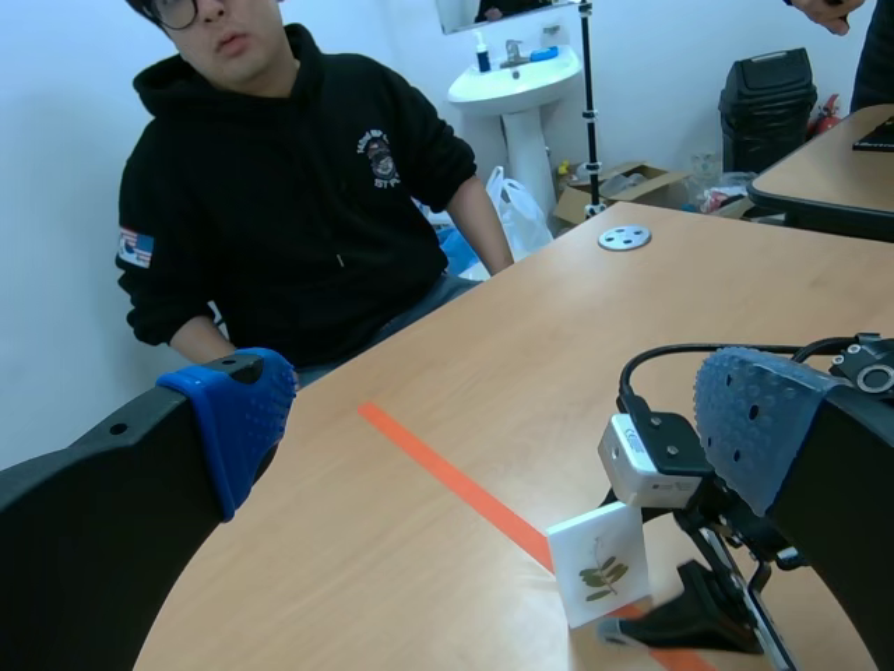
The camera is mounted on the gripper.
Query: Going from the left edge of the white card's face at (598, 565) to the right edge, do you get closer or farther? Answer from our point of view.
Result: farther
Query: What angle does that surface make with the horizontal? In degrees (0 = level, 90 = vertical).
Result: 83°
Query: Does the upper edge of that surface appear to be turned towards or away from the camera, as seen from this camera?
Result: towards the camera
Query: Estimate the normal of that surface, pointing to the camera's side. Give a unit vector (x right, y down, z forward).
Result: x=0.26, y=0.35, z=-0.90
